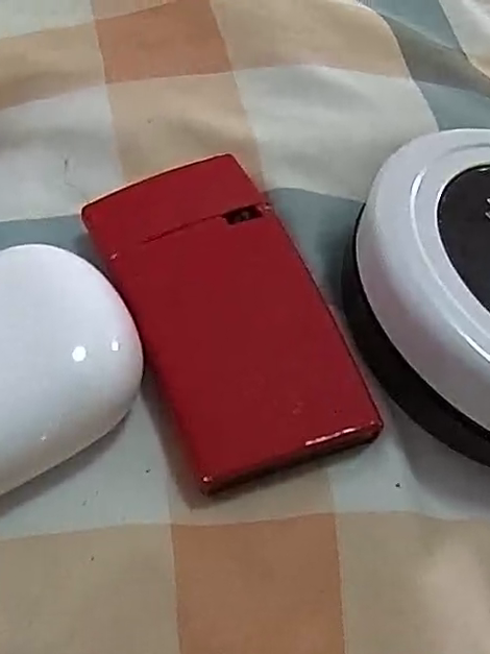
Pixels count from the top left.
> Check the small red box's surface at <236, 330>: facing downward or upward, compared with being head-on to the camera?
up
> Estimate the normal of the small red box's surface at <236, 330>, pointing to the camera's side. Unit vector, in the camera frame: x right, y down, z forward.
x=0.09, y=-0.50, z=-0.86
